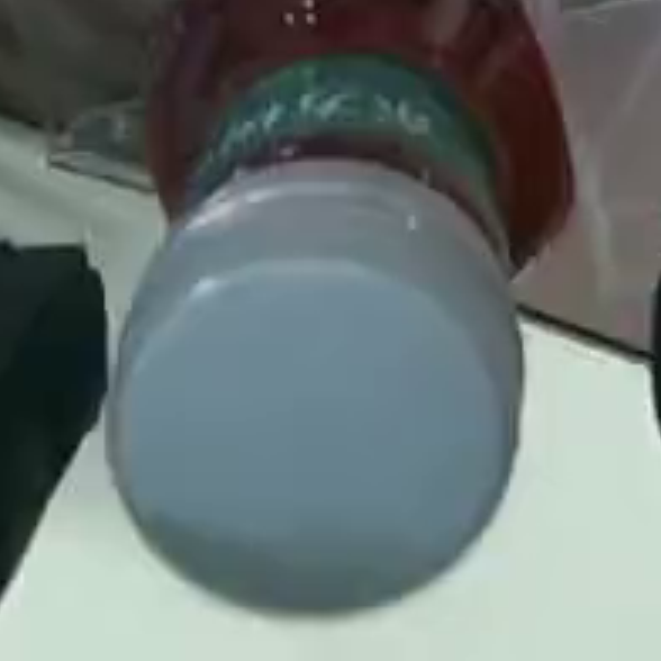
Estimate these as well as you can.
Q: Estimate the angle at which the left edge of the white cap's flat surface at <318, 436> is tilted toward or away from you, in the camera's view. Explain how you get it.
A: Normal (right, down, forward): [-0.08, 0.43, -0.90]
Result: Away from me by 6°
